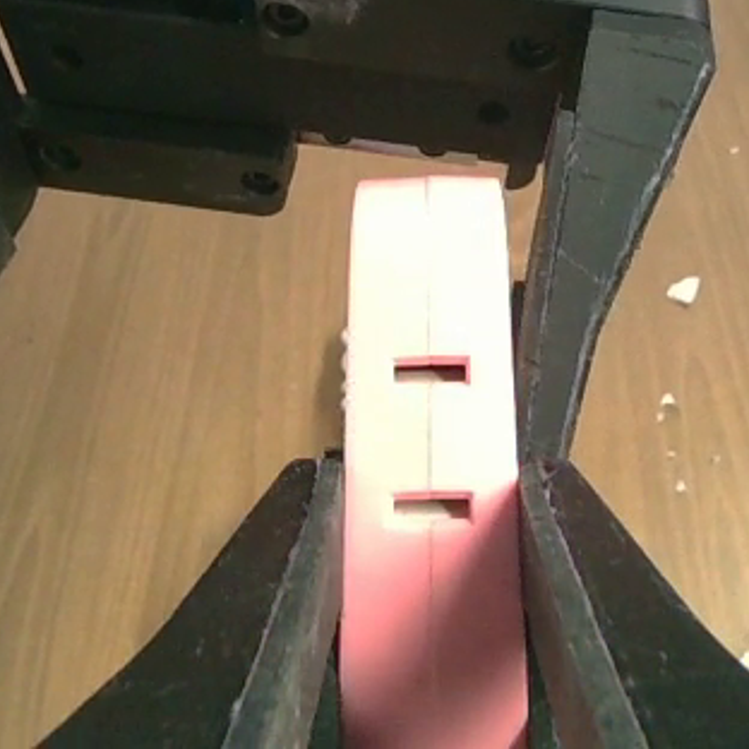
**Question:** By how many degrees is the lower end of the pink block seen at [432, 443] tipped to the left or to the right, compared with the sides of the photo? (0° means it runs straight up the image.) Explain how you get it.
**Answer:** Ends: lower [439, 748]; upper [427, 178]
Result: 1 degree right.

